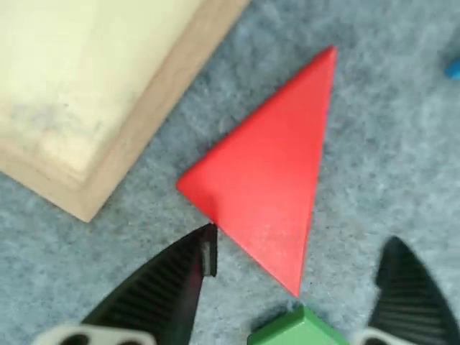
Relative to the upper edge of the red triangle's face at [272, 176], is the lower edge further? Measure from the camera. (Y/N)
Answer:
Y
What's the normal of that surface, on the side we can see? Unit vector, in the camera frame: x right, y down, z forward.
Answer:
x=-0.09, y=0.43, z=-0.90
